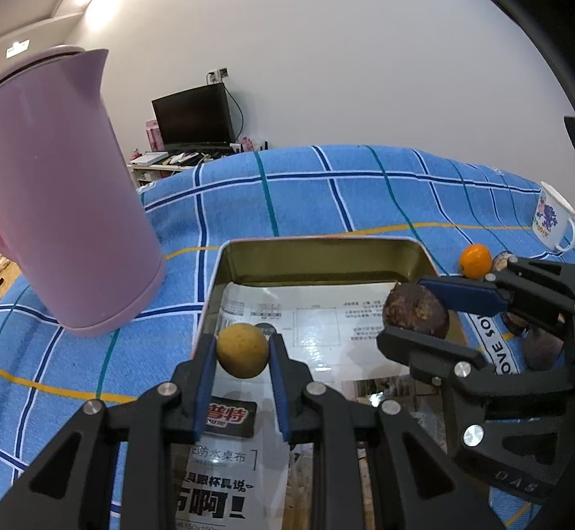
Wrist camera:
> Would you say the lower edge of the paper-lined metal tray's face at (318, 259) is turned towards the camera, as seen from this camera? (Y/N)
N
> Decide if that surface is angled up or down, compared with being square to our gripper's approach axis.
down
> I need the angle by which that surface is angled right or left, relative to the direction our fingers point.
8 degrees left
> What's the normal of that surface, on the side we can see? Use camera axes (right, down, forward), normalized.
x=0.01, y=0.69, z=-0.72
